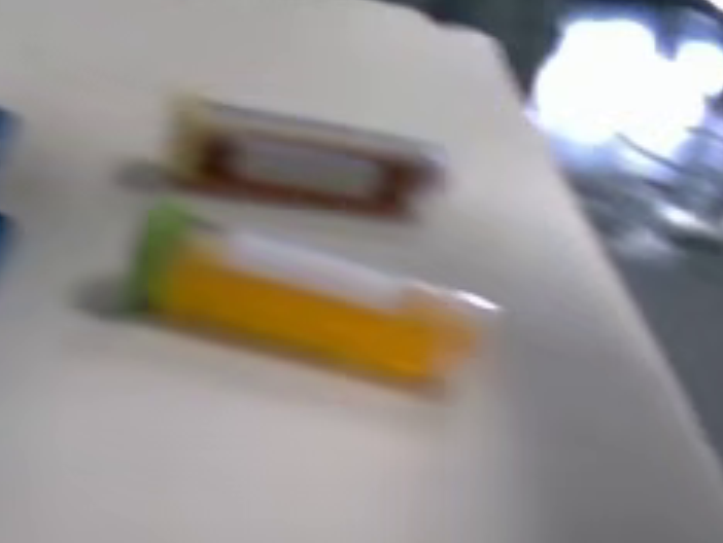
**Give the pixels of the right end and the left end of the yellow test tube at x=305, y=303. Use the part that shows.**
x=475, y=354 and x=137, y=252

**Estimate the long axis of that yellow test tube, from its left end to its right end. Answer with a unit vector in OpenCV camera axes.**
(0.95, 0.30, -0.03)

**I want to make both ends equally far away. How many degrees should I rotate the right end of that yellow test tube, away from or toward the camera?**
turn it away from the camera by 4 degrees

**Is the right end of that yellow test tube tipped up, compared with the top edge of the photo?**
nope

